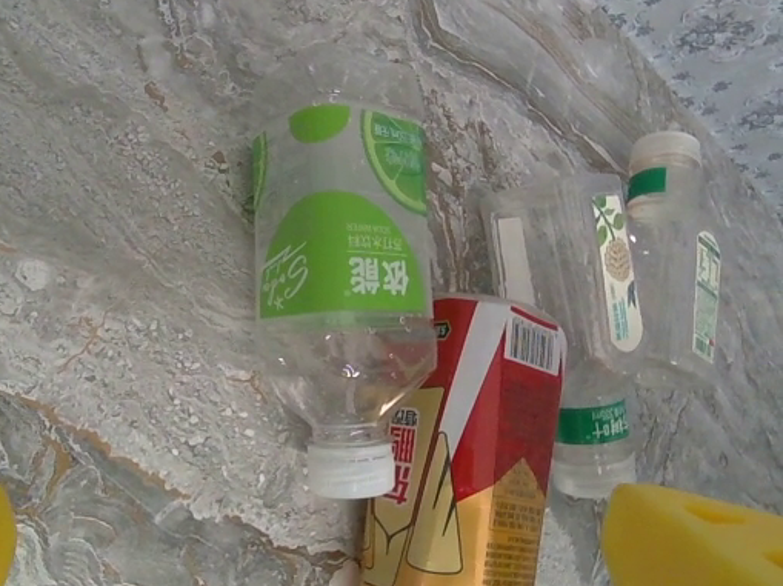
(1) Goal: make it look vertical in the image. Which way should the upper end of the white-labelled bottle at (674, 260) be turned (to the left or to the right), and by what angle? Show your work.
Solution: Ends: upper (662, 131); lower (686, 389)
Result: Turn it 5 degrees right
